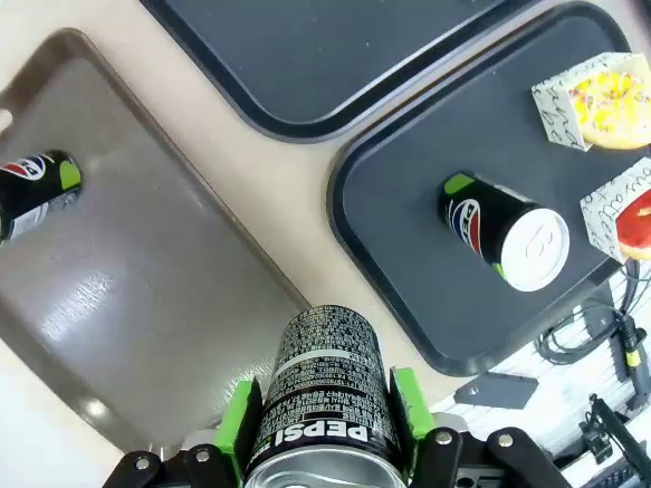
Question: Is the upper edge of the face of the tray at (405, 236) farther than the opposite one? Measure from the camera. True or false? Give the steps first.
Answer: Normal (right, down, forward): [0.09, 0.36, -0.93]
Result: False.

